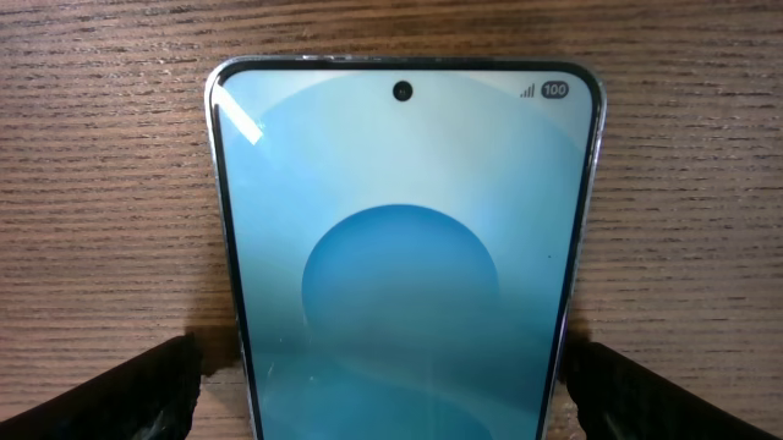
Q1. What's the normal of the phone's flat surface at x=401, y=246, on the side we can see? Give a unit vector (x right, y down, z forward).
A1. [-0.02, 0.30, -0.95]

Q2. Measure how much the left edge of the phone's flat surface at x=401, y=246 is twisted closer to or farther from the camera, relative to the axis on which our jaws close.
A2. 1 degree farther

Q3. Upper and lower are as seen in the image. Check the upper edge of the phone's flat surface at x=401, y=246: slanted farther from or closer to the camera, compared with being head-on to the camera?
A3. closer

